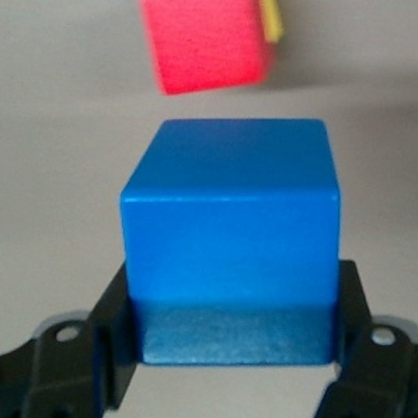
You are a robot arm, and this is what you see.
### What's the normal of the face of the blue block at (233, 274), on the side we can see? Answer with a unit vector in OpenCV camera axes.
(-0.15, 0.38, -0.91)

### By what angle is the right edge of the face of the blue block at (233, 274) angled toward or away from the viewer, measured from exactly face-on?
7 degrees toward the viewer

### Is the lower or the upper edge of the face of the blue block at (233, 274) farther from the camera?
The lower edge

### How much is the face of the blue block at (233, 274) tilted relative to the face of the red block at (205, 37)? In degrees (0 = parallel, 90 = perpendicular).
7 degrees

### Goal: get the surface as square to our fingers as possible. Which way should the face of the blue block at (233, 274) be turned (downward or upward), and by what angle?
Turn it 4 degrees upward

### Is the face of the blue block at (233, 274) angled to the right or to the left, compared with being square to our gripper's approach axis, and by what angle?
2 degrees to the left

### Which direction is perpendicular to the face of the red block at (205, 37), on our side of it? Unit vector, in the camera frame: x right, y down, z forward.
(-0.22, 0.46, -0.86)

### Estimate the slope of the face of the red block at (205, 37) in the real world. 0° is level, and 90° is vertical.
3 degrees

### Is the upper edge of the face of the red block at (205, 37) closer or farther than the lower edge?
Closer

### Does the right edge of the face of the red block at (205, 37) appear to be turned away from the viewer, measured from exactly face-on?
No

